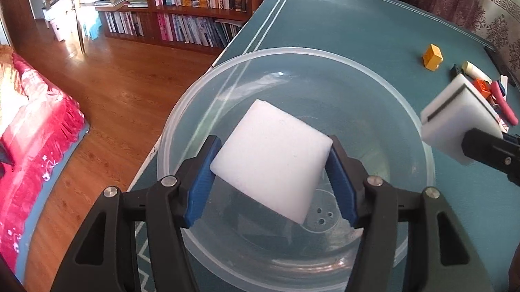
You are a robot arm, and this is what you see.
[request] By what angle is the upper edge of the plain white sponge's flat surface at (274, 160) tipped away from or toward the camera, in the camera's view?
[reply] 13 deg away
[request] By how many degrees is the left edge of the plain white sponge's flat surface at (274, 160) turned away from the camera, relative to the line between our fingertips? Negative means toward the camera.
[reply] -6
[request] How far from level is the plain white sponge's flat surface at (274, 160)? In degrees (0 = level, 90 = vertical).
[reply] 12 deg
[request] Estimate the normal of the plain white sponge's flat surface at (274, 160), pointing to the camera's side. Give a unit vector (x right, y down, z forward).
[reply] x=0.07, y=-0.28, z=-0.96
